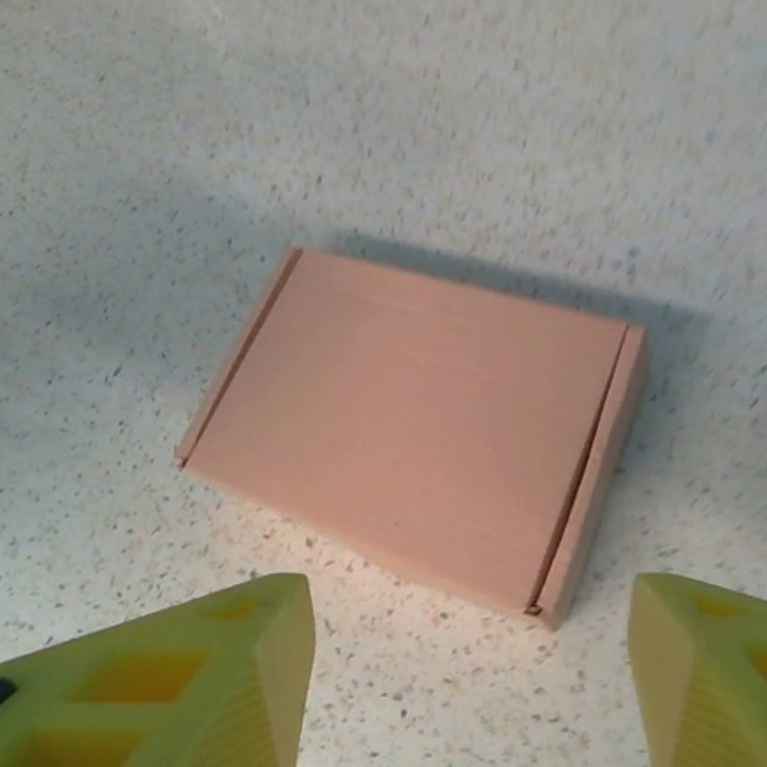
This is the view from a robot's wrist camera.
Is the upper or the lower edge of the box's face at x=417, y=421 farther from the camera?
upper
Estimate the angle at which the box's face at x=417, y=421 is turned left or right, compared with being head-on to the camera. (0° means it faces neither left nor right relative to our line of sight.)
left by 19 degrees
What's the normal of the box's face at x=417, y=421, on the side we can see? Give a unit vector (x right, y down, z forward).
x=-0.35, y=-0.39, z=-0.85
